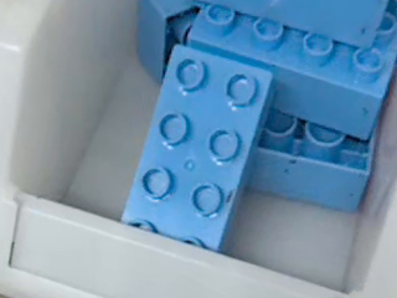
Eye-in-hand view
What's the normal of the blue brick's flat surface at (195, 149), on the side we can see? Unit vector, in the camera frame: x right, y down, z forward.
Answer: (-0.14, -0.20, -0.97)
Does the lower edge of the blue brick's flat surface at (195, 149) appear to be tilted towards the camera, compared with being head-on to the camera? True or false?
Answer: true
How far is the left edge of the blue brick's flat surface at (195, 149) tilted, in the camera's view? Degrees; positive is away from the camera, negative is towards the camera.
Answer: 9
